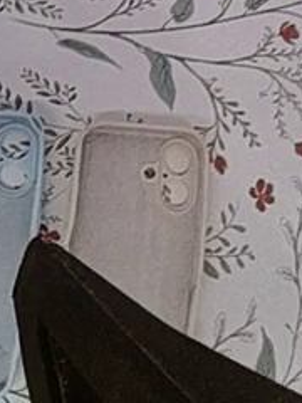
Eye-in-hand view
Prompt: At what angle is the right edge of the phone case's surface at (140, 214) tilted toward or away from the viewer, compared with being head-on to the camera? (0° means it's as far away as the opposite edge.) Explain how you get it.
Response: Normal (right, down, forward): x=0.27, y=-0.23, z=-0.93
Result: Away from the viewer by 15°

